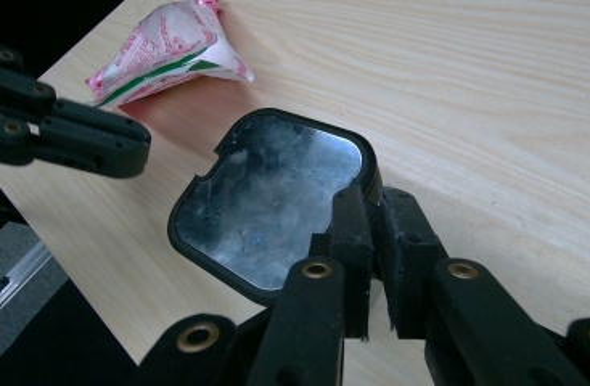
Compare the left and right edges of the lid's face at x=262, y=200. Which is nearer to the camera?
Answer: right
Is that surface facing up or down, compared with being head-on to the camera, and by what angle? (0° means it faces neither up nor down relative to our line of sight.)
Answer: 27 degrees up
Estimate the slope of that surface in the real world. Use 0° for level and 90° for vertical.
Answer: 2 degrees
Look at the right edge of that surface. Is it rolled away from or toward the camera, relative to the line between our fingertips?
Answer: toward
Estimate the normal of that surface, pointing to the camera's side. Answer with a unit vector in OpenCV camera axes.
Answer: (-0.35, -0.43, -0.83)
